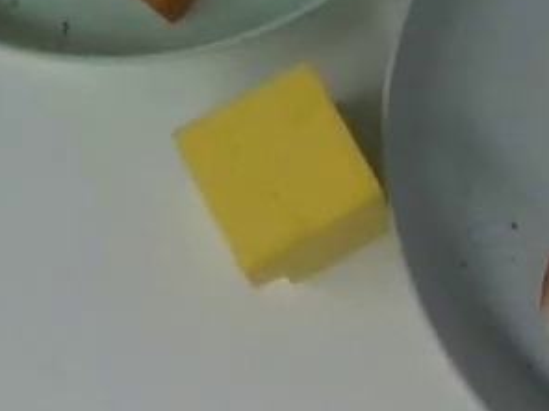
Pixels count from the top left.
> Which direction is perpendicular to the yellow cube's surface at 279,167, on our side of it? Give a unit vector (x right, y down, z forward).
(-0.12, -0.22, -0.97)
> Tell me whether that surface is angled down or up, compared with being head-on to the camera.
up
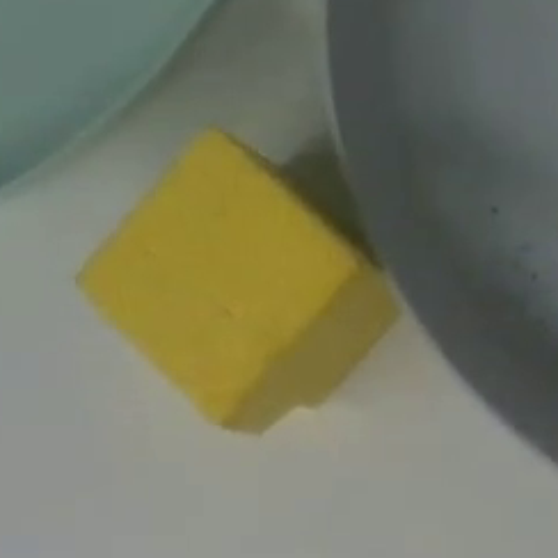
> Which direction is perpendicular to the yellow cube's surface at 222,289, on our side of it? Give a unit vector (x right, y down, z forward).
(-0.31, -0.14, -0.94)
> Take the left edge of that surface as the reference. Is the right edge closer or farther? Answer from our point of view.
closer
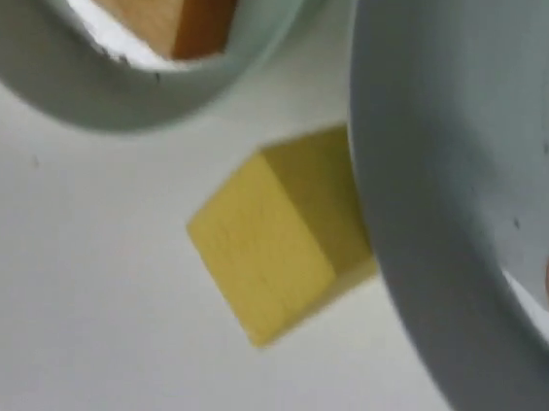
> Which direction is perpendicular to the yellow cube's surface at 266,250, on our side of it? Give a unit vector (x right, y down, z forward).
(-0.69, 0.25, -0.69)
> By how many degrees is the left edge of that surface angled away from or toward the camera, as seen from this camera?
away by 46 degrees
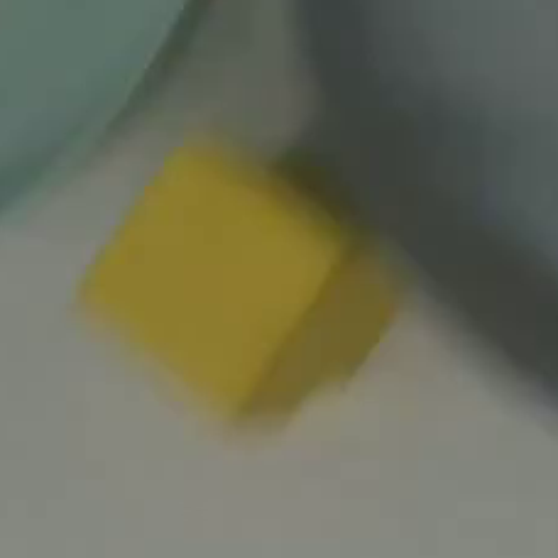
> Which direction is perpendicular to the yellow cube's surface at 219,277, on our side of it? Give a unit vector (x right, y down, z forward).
(-0.39, -0.10, -0.92)
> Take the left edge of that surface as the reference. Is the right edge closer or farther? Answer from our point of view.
closer
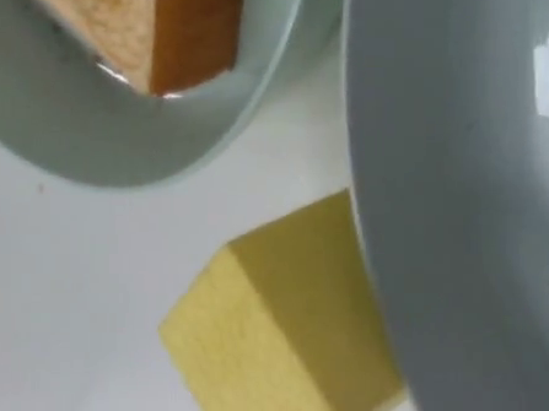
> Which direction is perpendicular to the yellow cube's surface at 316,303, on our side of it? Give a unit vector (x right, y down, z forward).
(0.14, -0.34, -0.93)
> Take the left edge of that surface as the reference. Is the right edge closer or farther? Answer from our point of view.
farther
